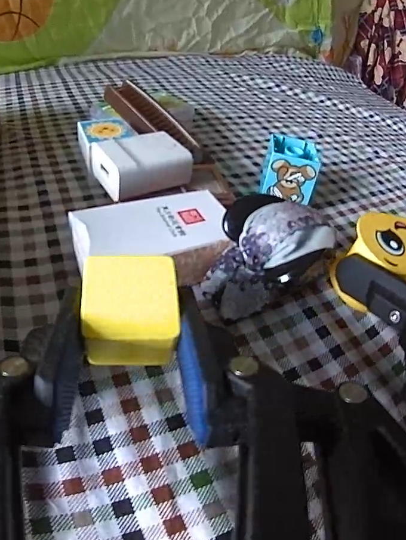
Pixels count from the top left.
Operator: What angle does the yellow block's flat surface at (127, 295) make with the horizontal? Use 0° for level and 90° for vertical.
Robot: 10 deg.
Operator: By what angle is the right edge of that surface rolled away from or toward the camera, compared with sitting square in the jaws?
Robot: Toward by 1 deg.
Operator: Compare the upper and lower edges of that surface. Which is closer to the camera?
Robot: Lower.
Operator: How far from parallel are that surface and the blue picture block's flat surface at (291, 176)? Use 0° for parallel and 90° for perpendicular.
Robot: 79 deg.
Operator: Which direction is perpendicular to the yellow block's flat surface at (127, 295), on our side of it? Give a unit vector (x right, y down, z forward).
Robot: (0.15, -0.55, -0.82)
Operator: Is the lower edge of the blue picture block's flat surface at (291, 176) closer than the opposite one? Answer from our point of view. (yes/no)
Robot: No.
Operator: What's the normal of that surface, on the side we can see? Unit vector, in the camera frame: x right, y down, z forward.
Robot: (-0.19, 0.68, -0.71)
